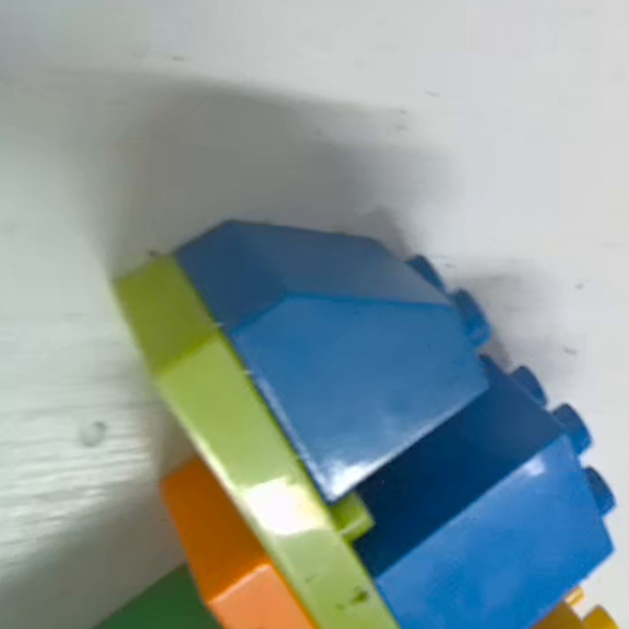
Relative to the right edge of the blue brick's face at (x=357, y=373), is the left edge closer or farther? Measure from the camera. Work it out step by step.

Normal (right, down, forward): (0.33, 0.33, -0.88)
Result: closer

